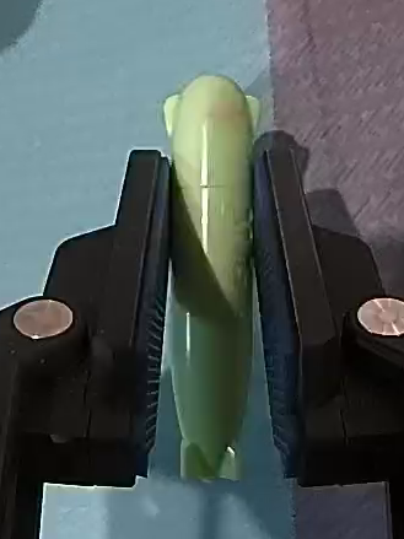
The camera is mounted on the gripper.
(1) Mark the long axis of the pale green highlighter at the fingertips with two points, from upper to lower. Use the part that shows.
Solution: (213, 76) and (208, 479)
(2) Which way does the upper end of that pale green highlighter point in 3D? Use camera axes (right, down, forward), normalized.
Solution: x=0.01, y=-0.99, z=-0.11
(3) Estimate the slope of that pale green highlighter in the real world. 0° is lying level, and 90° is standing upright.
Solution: 14°
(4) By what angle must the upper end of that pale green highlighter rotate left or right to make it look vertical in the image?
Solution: turn it left by 1°
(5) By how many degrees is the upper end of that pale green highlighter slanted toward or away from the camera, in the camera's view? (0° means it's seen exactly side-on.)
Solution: toward by 8°
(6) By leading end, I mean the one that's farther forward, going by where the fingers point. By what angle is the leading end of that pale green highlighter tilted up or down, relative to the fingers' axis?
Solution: up by 59°
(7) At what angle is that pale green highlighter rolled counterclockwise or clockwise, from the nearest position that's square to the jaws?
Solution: clockwise by 1°
